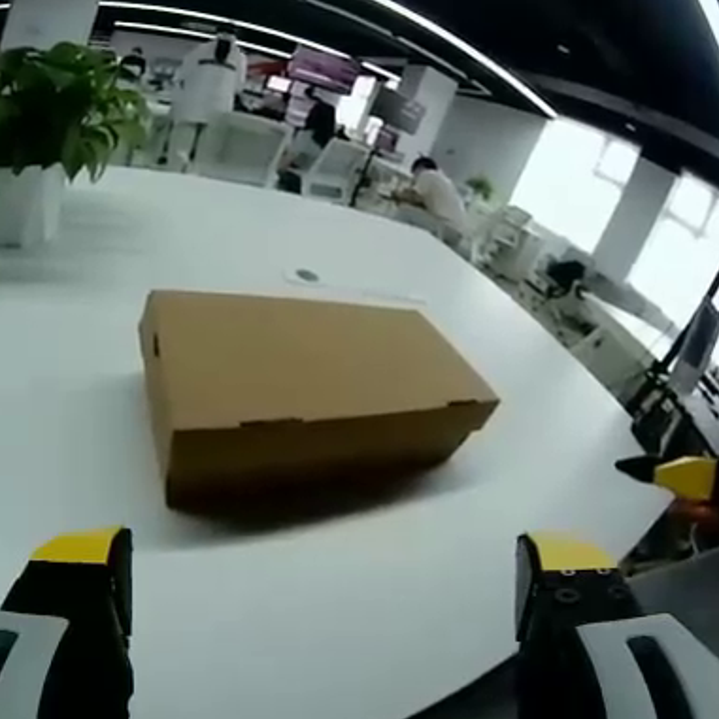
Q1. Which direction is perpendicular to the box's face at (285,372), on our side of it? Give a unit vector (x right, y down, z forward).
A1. [0.37, -0.76, -0.53]

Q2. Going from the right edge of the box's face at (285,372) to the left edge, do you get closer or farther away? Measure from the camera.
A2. closer

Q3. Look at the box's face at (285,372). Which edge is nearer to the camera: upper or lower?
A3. the lower edge

